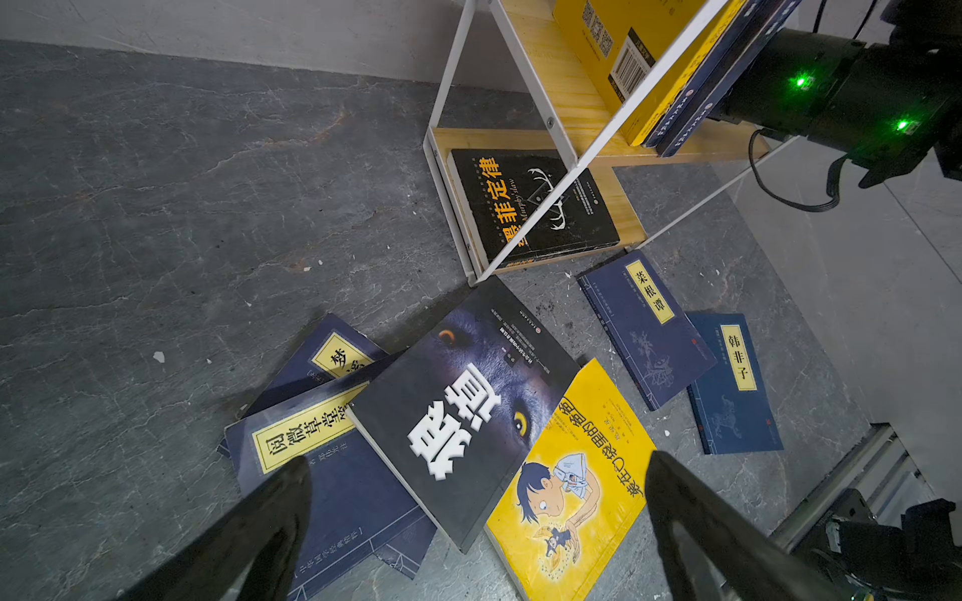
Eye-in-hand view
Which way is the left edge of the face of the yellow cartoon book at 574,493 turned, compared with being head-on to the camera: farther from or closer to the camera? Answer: Closer.
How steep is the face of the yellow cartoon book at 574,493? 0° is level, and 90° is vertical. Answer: 1°.
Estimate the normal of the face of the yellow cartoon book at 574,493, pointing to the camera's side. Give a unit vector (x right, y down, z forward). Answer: (0.37, -0.37, -0.85)
